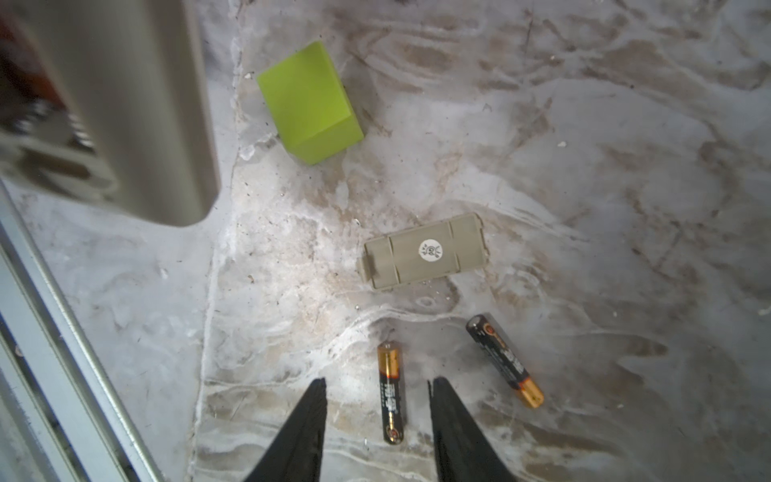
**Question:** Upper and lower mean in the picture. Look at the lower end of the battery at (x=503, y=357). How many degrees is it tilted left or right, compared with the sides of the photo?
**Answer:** 34° right

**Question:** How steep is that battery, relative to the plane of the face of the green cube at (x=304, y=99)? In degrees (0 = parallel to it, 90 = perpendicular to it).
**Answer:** 2°

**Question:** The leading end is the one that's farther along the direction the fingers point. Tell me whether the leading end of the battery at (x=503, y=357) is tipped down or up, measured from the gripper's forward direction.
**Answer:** Up

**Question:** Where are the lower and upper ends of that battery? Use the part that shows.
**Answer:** (x=537, y=407) and (x=475, y=315)

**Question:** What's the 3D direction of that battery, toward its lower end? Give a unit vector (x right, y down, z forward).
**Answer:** [0.58, 0.82, -0.03]

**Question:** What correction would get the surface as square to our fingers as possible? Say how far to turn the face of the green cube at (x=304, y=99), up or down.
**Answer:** Turn it 23° down

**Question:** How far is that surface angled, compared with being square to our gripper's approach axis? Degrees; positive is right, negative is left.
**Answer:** -7

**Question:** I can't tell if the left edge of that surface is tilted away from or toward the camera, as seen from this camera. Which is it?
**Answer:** Away

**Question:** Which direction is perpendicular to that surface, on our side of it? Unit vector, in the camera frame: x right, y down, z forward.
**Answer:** [-0.08, 0.07, -0.99]

